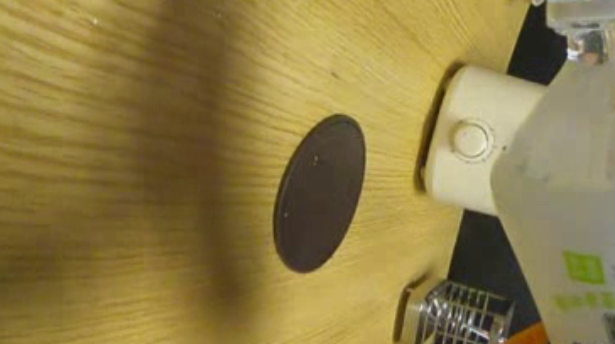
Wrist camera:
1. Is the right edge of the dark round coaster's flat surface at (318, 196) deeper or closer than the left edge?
deeper
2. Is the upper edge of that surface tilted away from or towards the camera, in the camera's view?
towards
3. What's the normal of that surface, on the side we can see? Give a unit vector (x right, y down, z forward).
[0.82, 0.29, -0.49]
